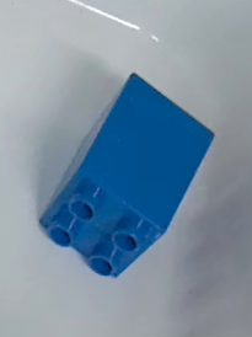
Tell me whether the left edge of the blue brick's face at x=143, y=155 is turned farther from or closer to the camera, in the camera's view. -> Closer to the camera.
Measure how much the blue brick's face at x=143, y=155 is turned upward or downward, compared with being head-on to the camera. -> 31 deg upward.
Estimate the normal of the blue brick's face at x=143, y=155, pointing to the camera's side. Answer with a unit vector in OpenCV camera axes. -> [0.41, -0.46, -0.79]
